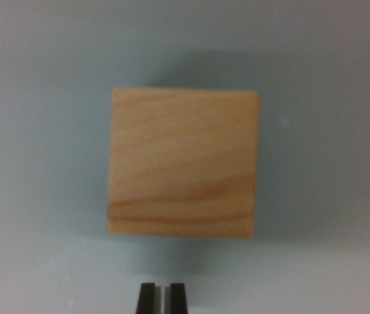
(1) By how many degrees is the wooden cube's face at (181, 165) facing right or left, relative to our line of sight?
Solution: Right by 2°
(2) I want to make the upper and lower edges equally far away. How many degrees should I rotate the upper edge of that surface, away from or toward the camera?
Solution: Turn it away from the camera by 4°
